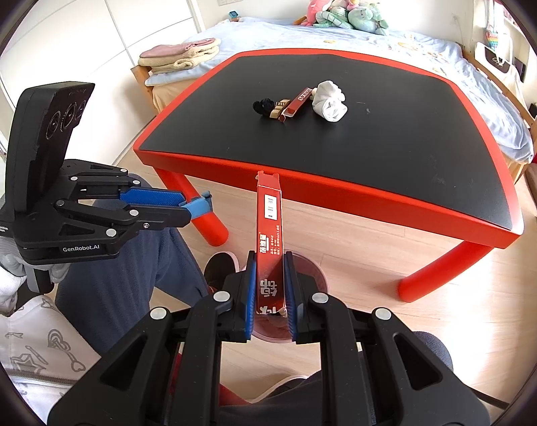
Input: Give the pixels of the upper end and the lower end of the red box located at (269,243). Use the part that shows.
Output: (270,171) and (268,314)
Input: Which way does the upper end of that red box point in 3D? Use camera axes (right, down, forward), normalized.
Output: x=0.01, y=-0.87, z=0.50
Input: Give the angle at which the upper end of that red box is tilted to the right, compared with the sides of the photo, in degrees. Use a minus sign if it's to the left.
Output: 1
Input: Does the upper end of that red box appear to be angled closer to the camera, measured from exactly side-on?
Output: no
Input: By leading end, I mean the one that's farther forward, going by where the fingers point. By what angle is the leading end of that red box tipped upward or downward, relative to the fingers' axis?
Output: upward by 44°
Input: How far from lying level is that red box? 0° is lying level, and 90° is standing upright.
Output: 1°
